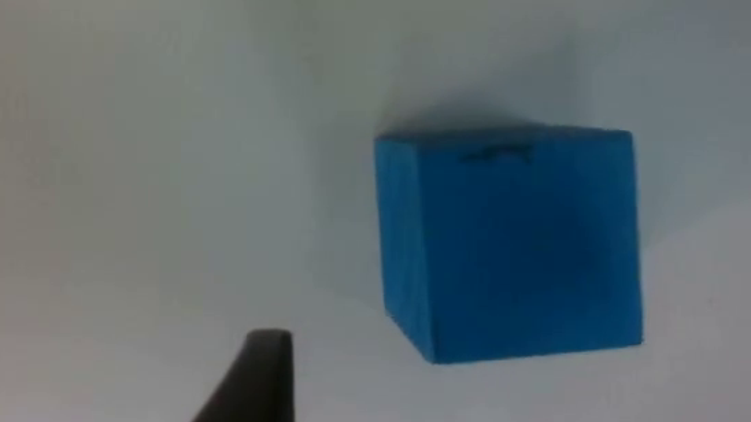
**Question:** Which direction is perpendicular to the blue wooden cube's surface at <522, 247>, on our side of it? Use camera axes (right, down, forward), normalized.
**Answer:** [0.15, 0.10, -0.98]

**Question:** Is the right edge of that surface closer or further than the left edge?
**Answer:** Further

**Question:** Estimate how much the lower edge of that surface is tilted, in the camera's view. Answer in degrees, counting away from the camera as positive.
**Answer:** 8

